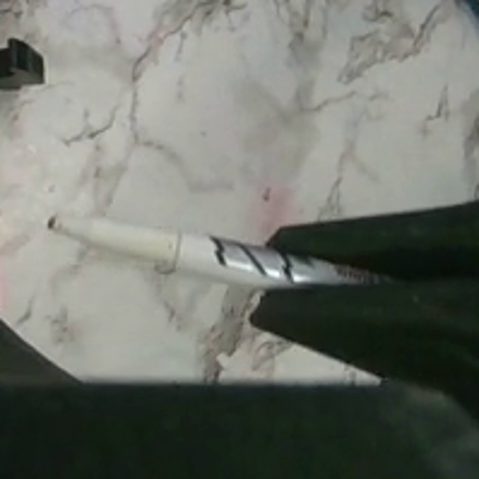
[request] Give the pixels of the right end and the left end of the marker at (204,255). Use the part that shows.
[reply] (378,286) and (48,227)
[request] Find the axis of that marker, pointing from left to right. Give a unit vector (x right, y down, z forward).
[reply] (0.98, 0.15, 0.09)
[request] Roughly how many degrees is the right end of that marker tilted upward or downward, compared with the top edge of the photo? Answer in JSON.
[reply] {"direction": "down", "degrees": 10}
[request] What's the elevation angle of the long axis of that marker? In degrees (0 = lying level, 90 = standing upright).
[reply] 34 degrees
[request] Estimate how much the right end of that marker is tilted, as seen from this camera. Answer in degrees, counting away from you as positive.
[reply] 4
